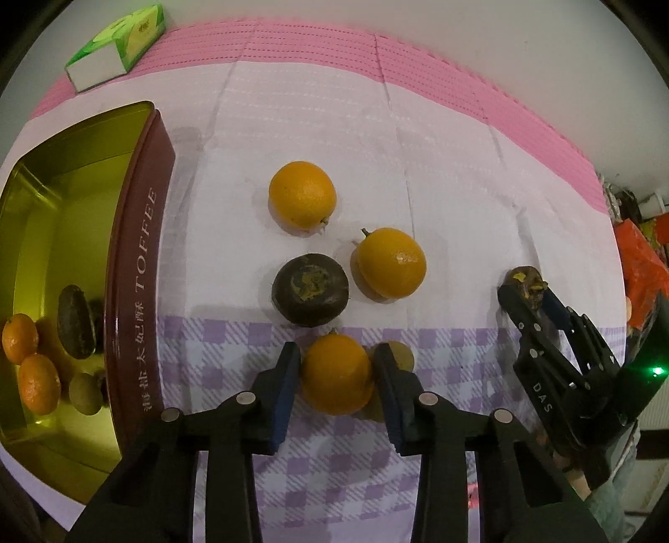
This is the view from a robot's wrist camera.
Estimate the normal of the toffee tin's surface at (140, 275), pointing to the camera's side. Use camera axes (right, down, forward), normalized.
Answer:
x=0.97, y=-0.04, z=0.25
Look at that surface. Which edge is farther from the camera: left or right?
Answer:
Right.
